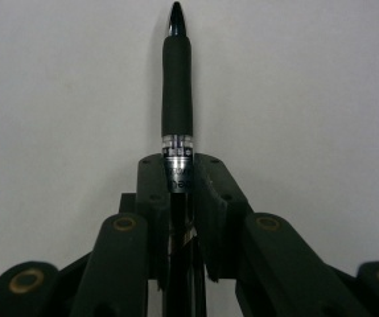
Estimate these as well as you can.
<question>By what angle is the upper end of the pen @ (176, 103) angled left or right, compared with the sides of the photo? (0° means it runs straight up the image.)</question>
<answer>1 deg left</answer>
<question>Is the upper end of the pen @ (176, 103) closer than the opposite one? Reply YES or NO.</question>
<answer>NO</answer>
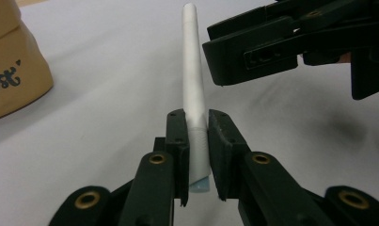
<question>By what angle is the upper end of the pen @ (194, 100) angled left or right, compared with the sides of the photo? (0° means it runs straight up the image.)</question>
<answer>4 deg left</answer>
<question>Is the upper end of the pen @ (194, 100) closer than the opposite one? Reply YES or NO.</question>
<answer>NO</answer>
